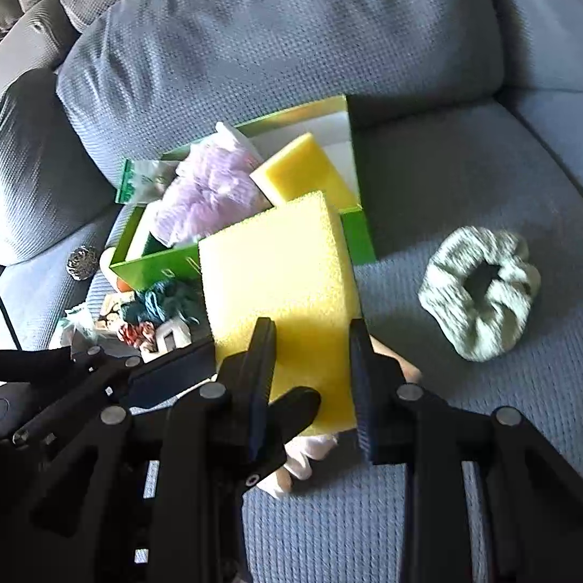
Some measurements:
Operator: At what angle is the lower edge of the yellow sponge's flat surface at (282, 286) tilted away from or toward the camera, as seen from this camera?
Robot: 7 degrees toward
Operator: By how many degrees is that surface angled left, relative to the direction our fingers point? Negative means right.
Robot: 25
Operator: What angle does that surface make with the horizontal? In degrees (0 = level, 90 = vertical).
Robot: 26 degrees
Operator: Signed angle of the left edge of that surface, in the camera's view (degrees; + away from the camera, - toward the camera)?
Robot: 27
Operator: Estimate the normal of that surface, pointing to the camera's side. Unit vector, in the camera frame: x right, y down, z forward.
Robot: (-0.43, -0.10, -0.90)
